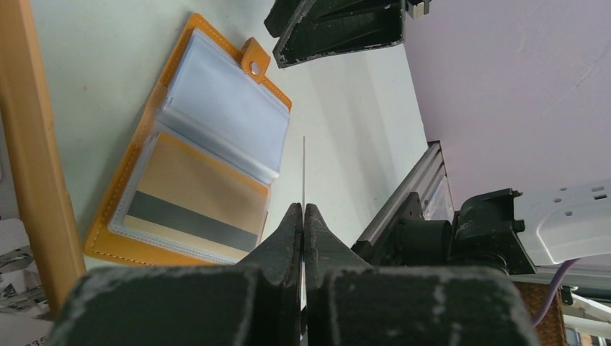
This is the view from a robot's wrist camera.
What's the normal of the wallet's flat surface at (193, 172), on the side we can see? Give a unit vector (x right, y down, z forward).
[0.77, -0.10, -0.64]
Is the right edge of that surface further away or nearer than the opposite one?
further away
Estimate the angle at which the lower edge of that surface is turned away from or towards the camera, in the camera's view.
towards by 7°
